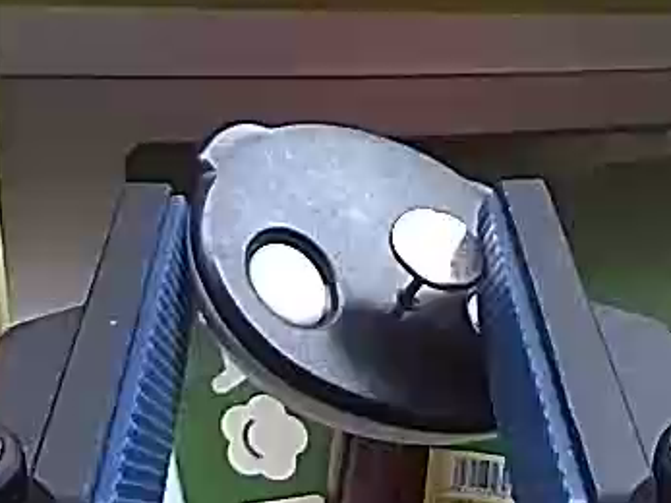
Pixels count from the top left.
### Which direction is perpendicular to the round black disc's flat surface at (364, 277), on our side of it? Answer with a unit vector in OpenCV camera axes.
[0.29, -0.48, -0.83]

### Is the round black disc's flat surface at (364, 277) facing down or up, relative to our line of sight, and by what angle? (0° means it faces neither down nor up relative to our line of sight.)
29 deg up

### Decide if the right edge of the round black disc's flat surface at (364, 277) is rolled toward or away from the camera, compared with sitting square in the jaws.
away

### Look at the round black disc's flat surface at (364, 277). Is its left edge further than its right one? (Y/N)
N

